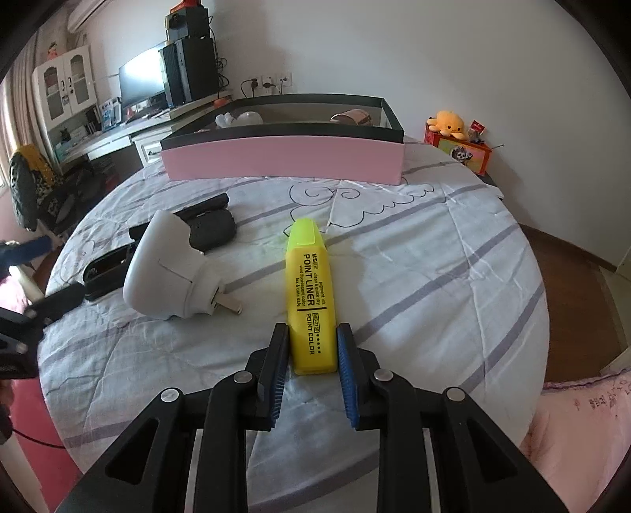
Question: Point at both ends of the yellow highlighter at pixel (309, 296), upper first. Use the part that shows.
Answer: (302, 218) and (316, 374)

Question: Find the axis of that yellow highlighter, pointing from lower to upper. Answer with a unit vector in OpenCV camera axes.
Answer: (-0.09, -0.83, 0.56)

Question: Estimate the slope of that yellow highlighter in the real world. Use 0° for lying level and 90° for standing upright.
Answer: 11 degrees.

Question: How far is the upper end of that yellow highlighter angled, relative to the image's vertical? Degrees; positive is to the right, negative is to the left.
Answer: -5

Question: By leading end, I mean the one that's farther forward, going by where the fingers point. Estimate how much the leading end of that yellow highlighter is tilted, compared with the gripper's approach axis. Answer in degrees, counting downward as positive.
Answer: -44

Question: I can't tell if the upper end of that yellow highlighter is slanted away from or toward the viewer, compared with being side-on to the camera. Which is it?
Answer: Away.

